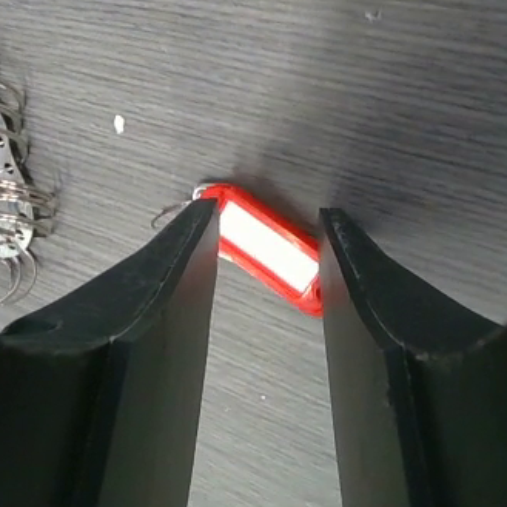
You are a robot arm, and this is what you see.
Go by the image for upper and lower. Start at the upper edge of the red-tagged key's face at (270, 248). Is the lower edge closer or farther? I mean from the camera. farther
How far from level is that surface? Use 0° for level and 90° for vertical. 6 degrees
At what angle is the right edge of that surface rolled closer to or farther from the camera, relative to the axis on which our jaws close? closer to the camera by 23 degrees
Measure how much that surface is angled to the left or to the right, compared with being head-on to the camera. to the left by 27 degrees
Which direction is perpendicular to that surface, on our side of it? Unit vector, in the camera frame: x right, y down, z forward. [-0.43, 0.46, -0.78]
